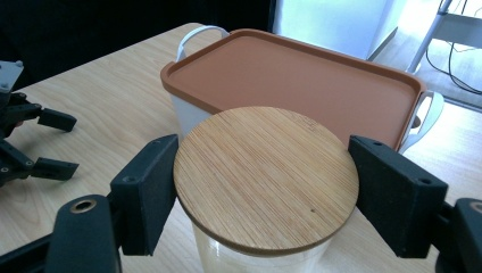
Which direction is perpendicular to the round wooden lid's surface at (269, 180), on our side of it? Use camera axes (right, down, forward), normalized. x=0.01, y=-0.73, z=-0.68
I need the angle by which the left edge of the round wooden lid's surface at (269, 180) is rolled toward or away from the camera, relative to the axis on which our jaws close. 0 deg
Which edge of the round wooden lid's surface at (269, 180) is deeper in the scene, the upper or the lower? upper
